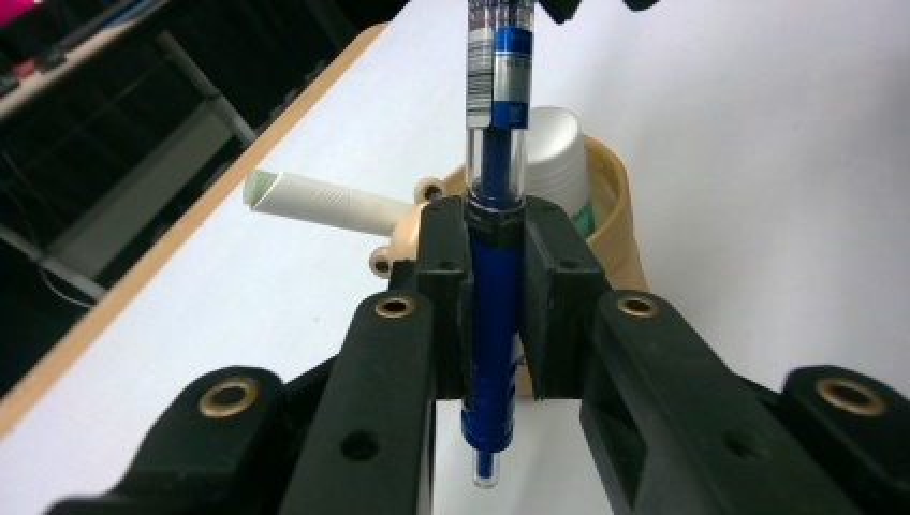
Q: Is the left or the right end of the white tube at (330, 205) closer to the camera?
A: the left end
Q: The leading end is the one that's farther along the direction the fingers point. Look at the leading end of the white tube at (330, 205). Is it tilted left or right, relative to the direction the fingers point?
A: right
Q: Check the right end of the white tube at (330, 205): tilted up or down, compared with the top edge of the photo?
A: down
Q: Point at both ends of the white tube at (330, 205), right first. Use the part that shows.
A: (407, 223) and (245, 186)
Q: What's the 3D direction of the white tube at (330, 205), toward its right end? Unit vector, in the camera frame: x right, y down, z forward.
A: x=0.80, y=0.16, z=0.58
